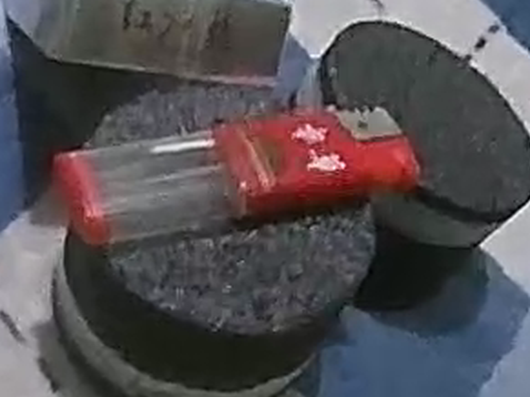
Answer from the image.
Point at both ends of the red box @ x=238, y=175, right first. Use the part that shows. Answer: x=419, y=144 and x=58, y=211
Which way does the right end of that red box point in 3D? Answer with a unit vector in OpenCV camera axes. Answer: [0.90, -0.18, 0.39]
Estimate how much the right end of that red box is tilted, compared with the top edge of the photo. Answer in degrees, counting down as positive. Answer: -11
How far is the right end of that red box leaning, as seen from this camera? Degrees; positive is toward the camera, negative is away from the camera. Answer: -23
